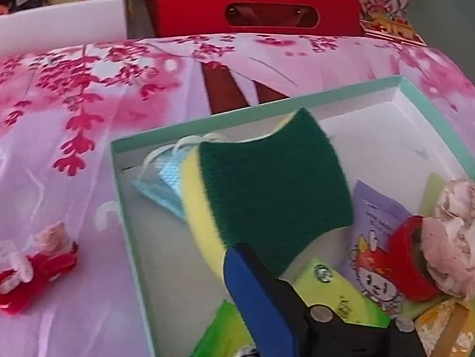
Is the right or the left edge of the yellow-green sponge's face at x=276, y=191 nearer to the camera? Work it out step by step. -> Normal (right, down, forward): [0.52, -0.33, -0.79]
Result: The left edge.
